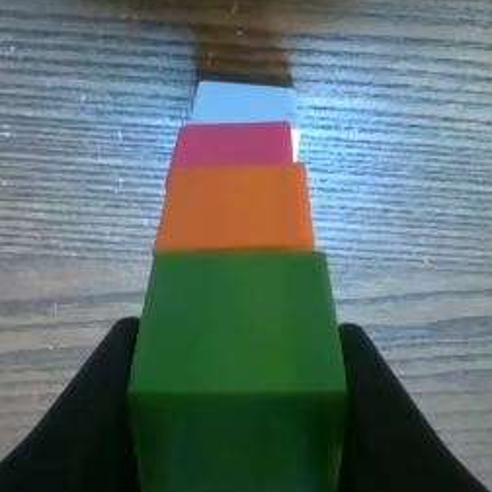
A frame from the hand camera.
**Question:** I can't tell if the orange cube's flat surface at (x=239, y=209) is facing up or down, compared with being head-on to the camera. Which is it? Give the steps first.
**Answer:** Normal (right, down, forward): x=-0.08, y=-0.79, z=-0.60
Result: up

